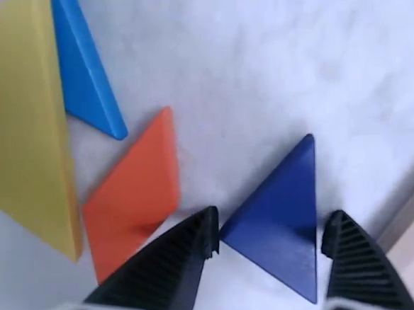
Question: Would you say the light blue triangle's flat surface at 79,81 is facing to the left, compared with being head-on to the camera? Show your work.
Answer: Normal (right, down, forward): x=-0.17, y=0.34, z=-0.92
Result: Yes

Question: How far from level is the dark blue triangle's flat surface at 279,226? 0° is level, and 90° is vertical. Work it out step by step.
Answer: Normal (right, down, forward): x=-0.13, y=0.32, z=-0.94
Up: x=-0.12, y=0.32, z=-0.94
Result: 0°

